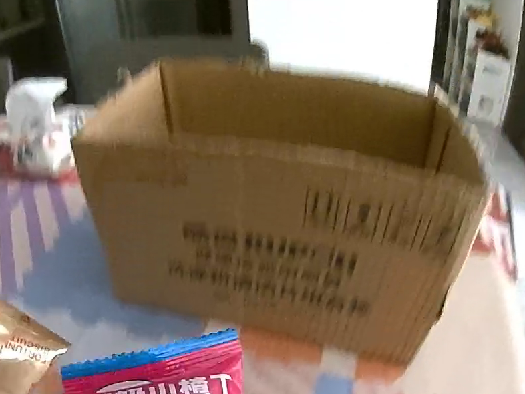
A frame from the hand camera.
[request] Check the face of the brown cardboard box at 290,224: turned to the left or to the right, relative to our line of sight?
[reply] to the left
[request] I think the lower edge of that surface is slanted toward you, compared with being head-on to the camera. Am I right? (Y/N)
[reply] N
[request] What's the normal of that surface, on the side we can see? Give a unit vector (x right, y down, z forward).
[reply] (-0.22, 0.56, -0.80)
